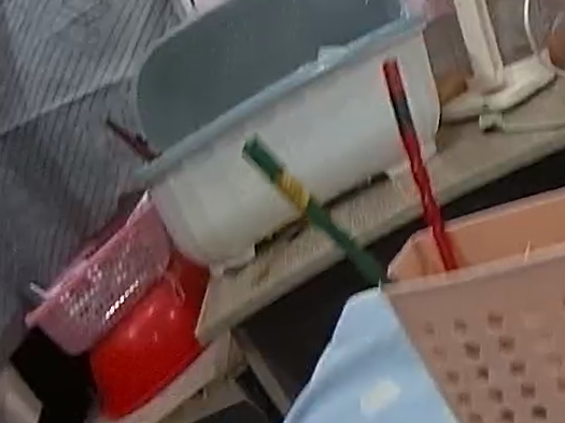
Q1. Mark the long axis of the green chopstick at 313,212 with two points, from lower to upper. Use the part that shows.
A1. 384,281 and 246,141

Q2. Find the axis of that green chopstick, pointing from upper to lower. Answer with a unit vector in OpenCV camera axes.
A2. [0.72, 0.64, 0.27]

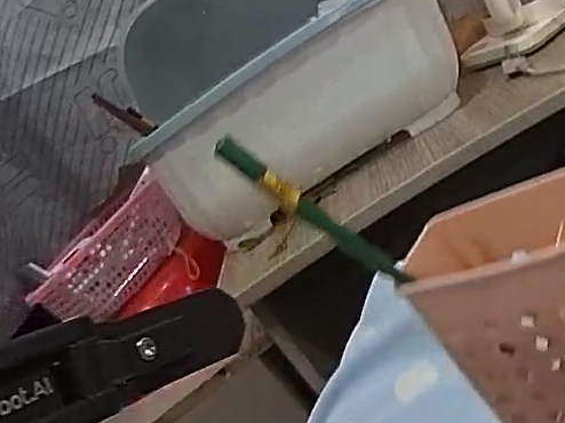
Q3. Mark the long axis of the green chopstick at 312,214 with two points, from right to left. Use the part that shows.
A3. 409,284 and 217,141

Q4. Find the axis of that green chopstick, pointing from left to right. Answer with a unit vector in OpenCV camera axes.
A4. [0.79, 0.55, 0.27]

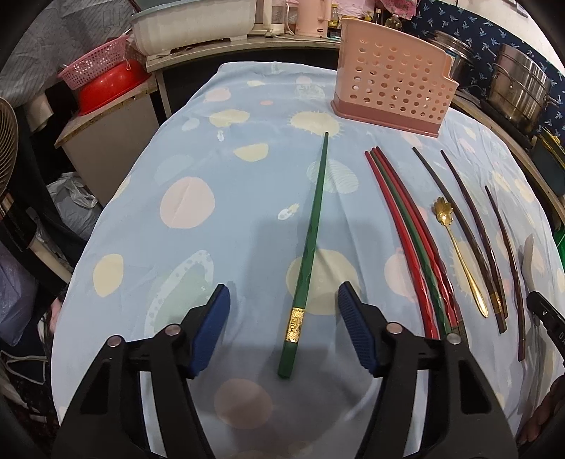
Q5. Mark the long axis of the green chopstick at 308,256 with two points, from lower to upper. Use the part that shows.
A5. 283,378 and 326,132

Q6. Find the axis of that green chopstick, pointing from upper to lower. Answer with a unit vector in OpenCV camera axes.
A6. [-0.21, 0.78, -0.59]

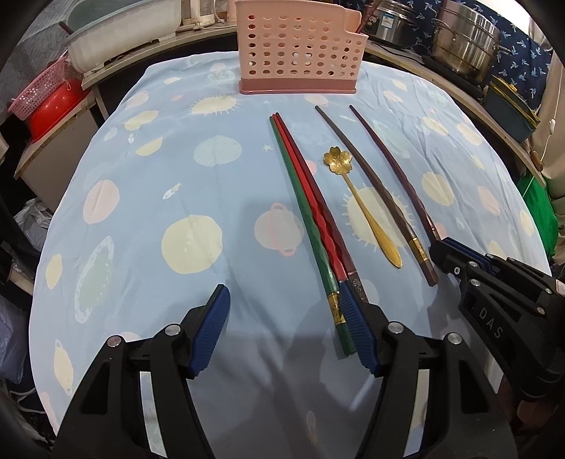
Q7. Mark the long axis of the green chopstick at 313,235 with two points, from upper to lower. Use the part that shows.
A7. 271,116 and 349,355

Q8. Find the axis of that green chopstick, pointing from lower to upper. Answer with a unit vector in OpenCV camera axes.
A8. [-0.21, -0.83, 0.51]

